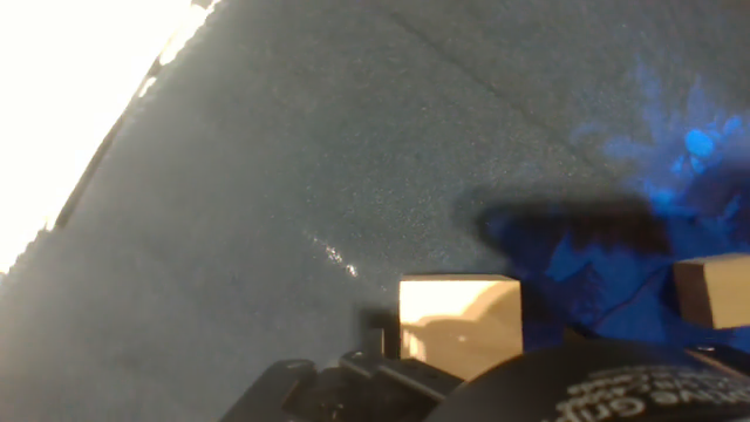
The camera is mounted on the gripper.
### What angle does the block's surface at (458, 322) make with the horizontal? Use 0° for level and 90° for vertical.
3 deg.

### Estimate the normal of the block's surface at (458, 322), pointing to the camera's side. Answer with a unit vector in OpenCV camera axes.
x=-0.12, y=-0.09, z=-0.99

